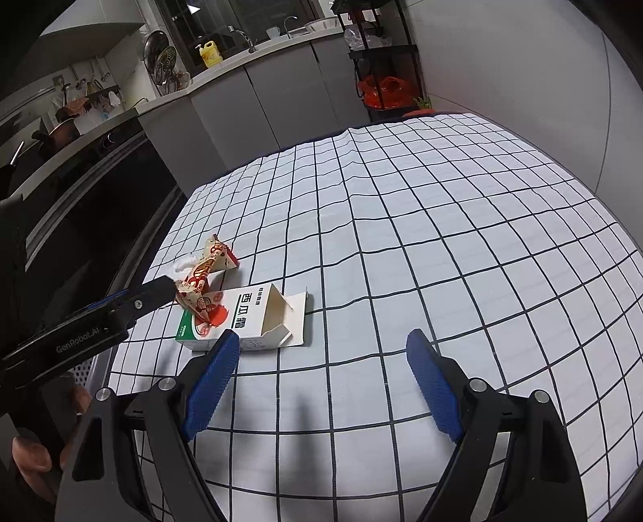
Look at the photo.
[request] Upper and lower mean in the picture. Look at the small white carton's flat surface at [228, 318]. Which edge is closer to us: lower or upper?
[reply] Lower
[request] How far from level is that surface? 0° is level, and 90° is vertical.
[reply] 1°
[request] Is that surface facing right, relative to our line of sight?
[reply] No
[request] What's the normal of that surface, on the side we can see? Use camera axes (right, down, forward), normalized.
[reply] [-0.30, -0.64, -0.70]
